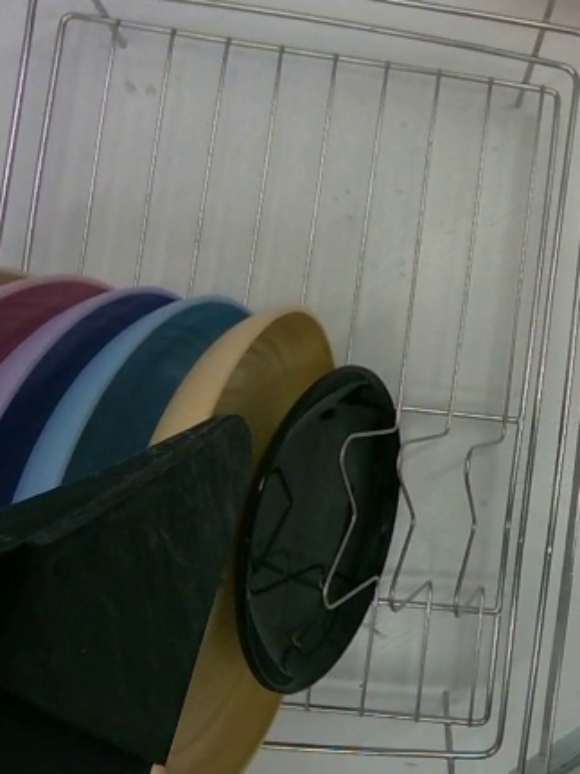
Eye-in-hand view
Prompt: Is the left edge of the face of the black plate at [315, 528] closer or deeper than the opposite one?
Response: closer

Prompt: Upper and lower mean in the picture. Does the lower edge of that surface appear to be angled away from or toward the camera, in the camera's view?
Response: away

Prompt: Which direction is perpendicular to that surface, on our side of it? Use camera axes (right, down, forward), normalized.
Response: [0.82, 0.11, -0.57]

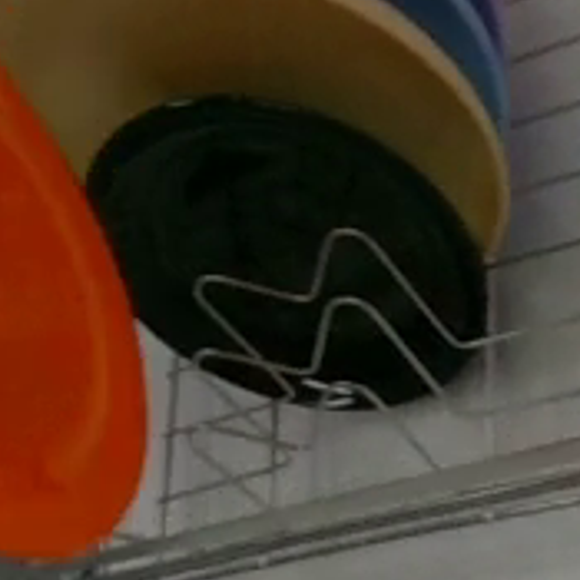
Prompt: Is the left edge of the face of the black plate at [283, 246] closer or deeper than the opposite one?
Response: deeper

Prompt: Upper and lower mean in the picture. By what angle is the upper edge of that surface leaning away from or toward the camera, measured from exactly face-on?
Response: toward by 39°

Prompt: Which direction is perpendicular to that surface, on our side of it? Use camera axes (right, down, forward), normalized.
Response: [-0.30, 0.62, -0.73]

